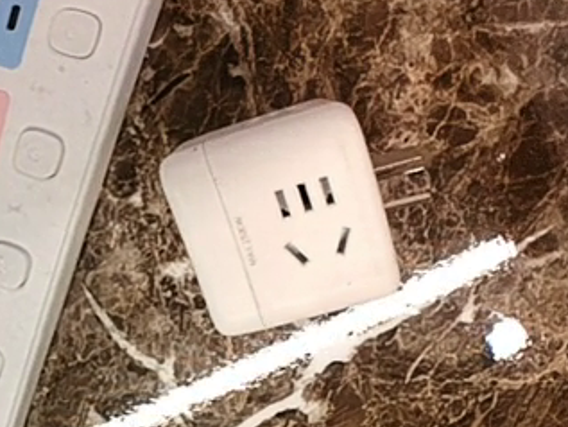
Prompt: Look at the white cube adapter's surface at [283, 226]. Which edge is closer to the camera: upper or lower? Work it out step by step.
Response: Normal (right, down, forward): (0.05, 0.20, -0.98)
Result: the upper edge

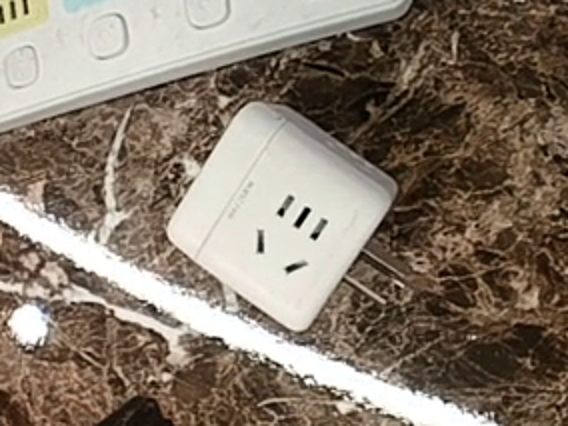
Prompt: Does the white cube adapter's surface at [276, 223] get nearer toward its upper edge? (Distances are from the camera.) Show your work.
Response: Normal (right, down, forward): (-0.20, 0.13, -0.97)
Result: yep

